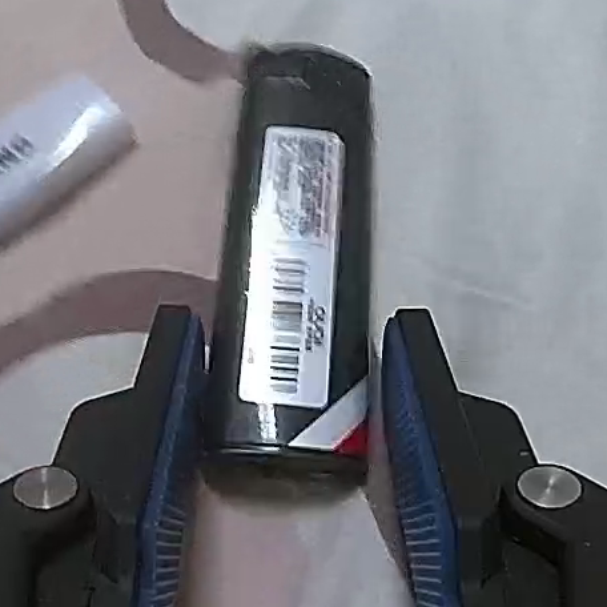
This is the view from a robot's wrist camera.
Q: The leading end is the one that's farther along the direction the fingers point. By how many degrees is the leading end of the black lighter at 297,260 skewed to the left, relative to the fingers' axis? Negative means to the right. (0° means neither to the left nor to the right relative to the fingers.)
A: -4
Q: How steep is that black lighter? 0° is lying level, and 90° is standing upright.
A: 4 degrees
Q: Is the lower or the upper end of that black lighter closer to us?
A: The lower end
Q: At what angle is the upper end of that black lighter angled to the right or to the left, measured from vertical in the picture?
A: To the right by 4 degrees
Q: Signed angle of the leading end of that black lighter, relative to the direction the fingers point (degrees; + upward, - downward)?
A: 35
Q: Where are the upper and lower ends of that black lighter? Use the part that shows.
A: 312,46 and 282,472
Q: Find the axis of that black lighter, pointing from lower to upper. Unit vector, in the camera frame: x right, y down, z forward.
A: [0.06, -0.88, 0.46]
